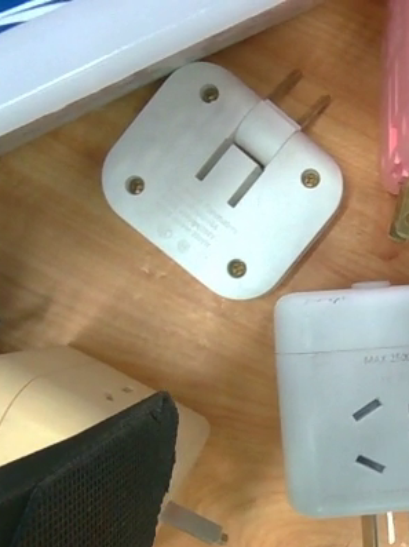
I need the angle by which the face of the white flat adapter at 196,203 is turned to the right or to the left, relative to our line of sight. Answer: 11 deg to the left
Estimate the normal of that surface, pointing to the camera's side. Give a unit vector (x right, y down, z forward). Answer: x=-0.19, y=-0.04, z=-0.98
